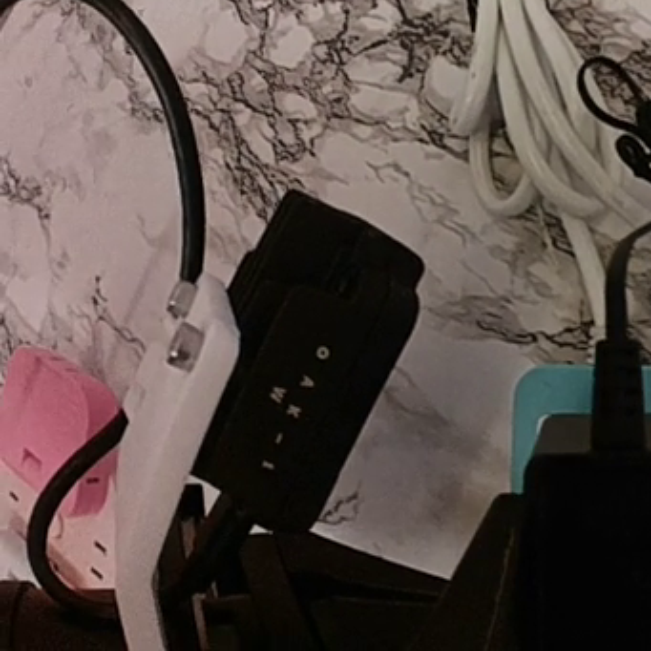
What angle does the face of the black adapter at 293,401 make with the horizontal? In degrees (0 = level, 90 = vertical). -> 46°
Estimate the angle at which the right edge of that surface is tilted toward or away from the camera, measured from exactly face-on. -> away from the camera by 6°
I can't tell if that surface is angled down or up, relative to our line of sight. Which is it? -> down
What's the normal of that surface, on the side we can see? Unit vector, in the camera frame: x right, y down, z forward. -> x=0.14, y=0.28, z=-0.95
